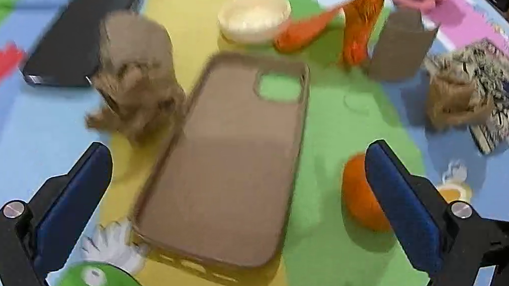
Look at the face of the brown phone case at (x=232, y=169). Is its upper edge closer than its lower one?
no

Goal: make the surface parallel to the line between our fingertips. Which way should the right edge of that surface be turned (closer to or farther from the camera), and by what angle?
turn it farther from the camera by 2 deg

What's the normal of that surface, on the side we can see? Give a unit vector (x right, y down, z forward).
[0.02, -0.58, -0.81]

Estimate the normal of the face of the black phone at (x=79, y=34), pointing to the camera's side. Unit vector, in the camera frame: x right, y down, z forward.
[0.06, -0.53, -0.85]

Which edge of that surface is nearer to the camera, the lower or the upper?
the lower edge

